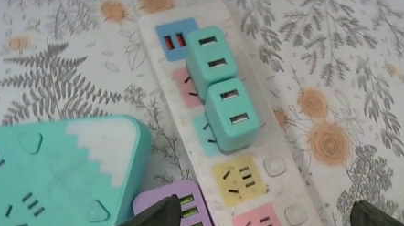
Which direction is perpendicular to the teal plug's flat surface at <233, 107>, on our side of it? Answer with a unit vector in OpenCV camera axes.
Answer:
[0.03, -0.37, -0.93]
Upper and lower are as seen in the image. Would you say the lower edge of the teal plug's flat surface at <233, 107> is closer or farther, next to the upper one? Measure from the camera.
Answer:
closer
